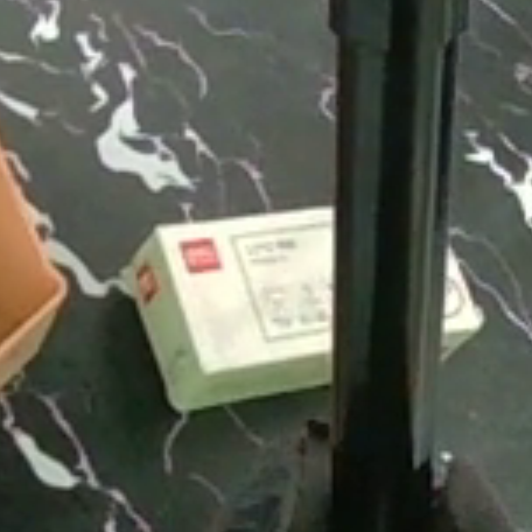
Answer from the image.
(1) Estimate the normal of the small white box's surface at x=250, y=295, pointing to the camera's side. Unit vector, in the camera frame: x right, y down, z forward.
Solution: x=0.33, y=-0.45, z=-0.83
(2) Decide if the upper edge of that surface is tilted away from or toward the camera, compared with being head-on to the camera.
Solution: Away.
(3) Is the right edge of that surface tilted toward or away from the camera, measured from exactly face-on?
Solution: Away.
